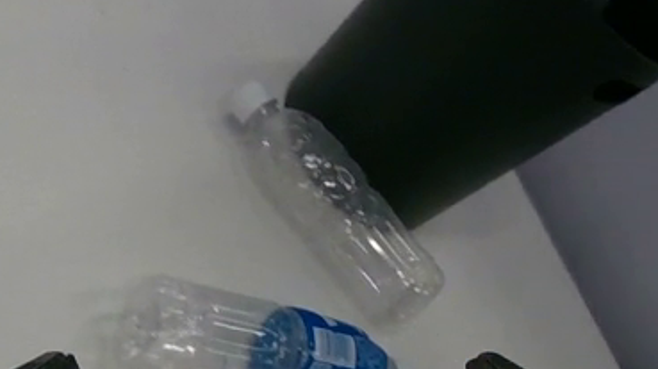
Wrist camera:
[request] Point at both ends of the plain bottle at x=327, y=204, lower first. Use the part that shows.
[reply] x=417, y=312 and x=235, y=93
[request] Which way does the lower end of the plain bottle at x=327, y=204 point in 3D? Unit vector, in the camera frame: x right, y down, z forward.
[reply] [0.64, 0.76, -0.14]
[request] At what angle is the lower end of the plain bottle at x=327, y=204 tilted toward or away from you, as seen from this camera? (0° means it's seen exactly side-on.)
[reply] Toward me by 7°.
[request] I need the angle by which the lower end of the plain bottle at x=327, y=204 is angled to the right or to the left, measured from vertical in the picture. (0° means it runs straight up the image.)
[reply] To the right by 40°.
